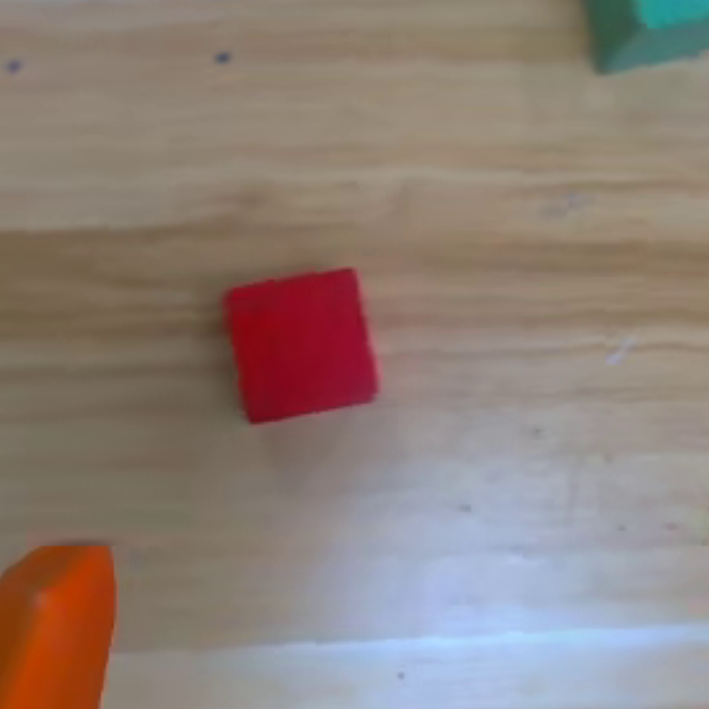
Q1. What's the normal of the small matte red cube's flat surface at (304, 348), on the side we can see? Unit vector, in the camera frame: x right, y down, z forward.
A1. (0.04, -0.04, -1.00)

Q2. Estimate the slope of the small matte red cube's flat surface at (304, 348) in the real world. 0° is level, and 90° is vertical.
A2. 3 degrees

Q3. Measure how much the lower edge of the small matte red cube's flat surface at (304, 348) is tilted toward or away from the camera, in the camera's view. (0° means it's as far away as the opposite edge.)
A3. 3 degrees toward

